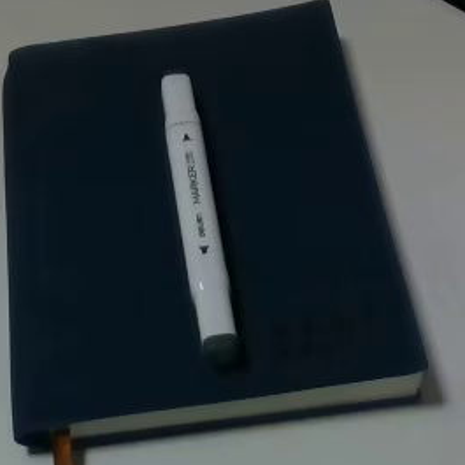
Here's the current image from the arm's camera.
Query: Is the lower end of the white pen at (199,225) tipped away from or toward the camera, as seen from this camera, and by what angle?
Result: Toward by 44 degrees.
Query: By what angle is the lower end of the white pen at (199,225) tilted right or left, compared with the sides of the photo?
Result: Right by 10 degrees.
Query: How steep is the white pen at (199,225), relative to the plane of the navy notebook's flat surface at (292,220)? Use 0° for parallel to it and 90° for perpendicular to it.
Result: 1 degree.
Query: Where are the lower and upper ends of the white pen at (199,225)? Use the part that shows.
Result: (224,368) and (172,74)
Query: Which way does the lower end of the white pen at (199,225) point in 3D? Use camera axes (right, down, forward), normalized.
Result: x=0.15, y=0.72, z=-0.68
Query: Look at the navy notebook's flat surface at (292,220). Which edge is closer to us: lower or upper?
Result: Lower.
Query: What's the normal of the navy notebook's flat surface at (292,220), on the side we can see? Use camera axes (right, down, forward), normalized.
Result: x=-0.04, y=-0.66, z=-0.75
